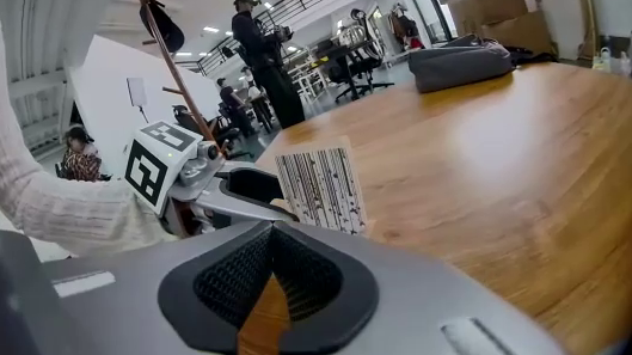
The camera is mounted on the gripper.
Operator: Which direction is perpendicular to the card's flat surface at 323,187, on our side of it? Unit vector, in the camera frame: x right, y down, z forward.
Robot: x=-0.49, y=0.41, z=-0.77
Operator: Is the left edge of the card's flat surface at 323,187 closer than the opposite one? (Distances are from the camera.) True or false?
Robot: False.
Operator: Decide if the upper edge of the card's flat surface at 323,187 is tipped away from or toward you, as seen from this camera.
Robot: Toward.
